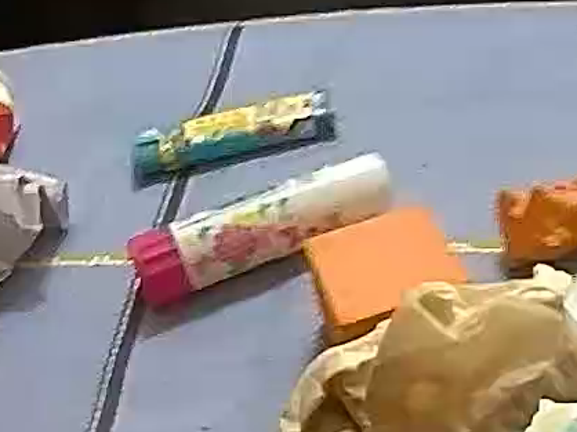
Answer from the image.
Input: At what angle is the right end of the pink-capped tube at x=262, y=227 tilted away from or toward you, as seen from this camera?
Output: Away by 7 deg.
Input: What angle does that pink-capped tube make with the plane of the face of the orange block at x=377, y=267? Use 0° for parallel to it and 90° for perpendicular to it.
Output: 1 deg.
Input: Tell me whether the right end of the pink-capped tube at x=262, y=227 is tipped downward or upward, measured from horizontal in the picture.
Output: Up.
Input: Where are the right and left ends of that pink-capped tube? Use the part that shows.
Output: x=389, y=173 and x=136, y=283
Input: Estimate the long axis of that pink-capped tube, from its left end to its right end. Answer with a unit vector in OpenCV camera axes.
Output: (0.91, -0.39, 0.15)
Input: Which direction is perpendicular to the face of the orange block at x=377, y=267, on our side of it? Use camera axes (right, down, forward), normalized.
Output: (-0.18, -0.73, -0.65)
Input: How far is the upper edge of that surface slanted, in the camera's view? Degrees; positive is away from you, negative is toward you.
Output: 44
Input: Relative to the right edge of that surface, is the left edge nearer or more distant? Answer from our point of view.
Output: More distant.
